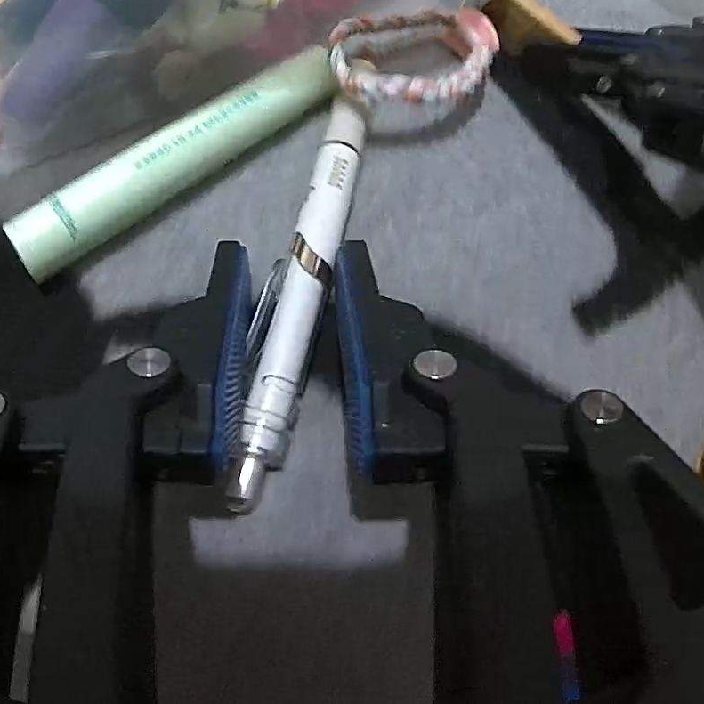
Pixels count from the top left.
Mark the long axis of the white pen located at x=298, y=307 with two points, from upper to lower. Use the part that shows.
x=350, y=97 and x=241, y=512

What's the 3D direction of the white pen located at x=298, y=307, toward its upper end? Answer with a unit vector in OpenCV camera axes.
[0.19, -0.94, 0.29]

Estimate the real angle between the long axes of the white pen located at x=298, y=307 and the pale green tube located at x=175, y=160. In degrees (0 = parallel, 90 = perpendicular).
32 degrees

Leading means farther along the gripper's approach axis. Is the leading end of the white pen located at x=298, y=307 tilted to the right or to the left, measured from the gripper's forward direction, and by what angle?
17 degrees right

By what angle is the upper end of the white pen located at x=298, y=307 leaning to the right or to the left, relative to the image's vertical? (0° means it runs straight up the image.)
15 degrees right

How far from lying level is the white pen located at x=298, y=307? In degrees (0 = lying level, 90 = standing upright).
5 degrees

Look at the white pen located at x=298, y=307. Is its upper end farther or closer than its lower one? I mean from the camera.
Farther

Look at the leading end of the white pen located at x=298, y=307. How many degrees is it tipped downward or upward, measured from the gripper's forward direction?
35 degrees up

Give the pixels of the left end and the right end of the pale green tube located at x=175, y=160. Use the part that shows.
x=18, y=256 and x=334, y=66

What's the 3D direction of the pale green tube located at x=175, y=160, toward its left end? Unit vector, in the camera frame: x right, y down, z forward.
[-0.65, 0.65, -0.39]

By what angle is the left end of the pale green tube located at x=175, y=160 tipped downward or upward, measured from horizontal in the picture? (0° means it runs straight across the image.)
31 degrees down

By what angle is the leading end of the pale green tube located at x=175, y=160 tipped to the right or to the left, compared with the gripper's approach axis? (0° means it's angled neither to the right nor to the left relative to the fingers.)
48 degrees right

